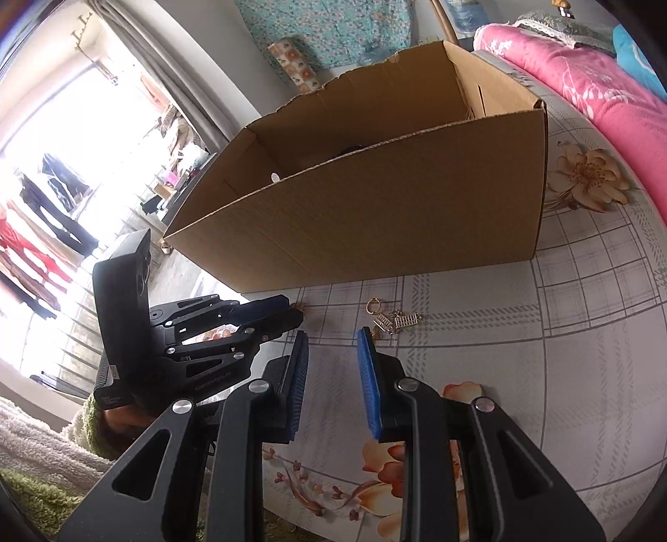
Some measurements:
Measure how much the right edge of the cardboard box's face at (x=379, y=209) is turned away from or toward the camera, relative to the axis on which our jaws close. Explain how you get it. Normal (right, down, forward): x=-0.15, y=0.87, z=-0.47
Line between the fingertips: x=1.00, y=0.00, z=0.01
Result: toward by 9 degrees
